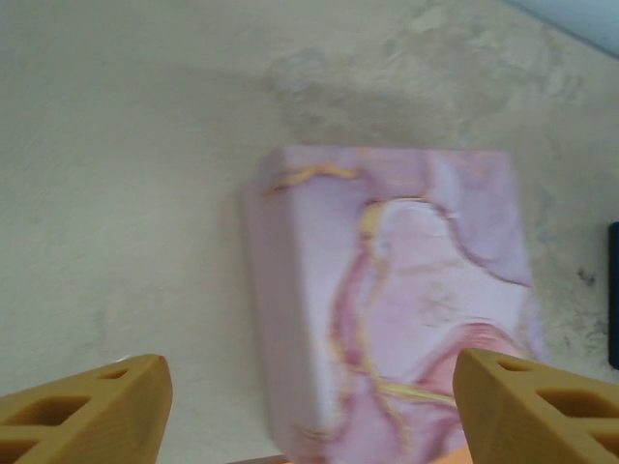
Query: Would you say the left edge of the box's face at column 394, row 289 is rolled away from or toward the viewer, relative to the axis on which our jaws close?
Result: toward the viewer
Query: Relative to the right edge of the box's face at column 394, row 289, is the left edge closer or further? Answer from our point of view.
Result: closer
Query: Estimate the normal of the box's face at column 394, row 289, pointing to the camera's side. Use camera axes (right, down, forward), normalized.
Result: (0.46, -0.13, -0.88)
